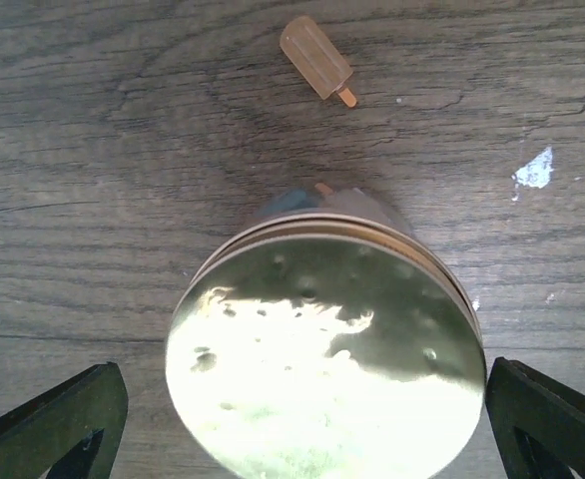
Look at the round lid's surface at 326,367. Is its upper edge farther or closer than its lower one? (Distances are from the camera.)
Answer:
closer
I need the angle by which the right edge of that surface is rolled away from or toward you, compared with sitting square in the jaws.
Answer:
5 deg toward
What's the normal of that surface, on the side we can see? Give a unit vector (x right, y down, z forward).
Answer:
(-0.11, 0.27, -0.96)
